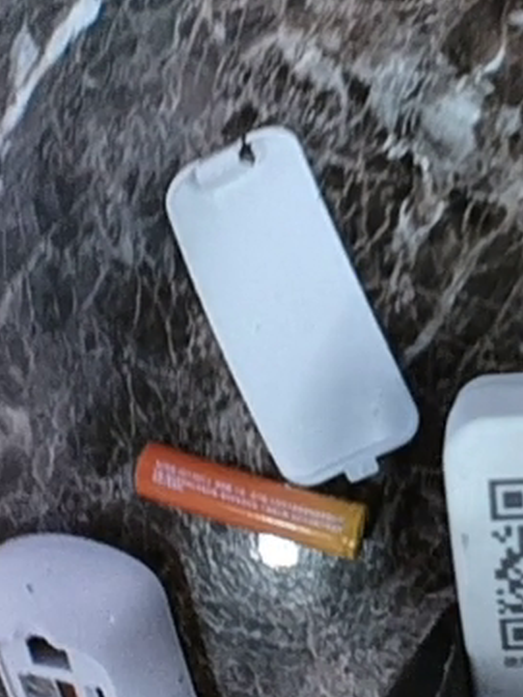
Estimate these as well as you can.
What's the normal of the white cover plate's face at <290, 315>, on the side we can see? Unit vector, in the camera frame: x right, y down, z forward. [-0.29, 0.10, -0.95]
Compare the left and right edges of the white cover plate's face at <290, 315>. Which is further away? The left edge.
